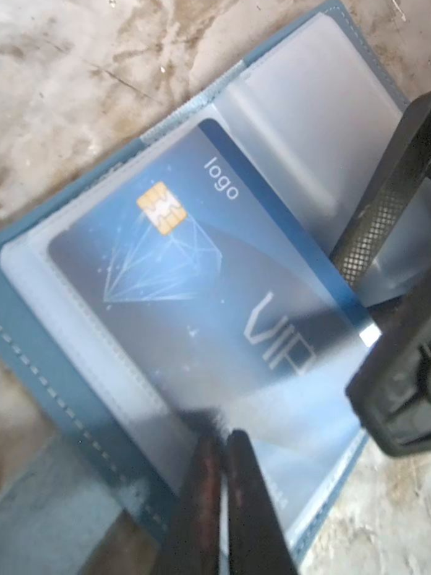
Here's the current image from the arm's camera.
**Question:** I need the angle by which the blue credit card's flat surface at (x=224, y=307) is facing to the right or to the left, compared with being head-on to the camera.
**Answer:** 18 degrees right

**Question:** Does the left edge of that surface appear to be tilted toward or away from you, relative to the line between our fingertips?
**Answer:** toward

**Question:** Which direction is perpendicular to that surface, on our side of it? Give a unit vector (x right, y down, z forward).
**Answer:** [0.29, -0.09, -0.95]

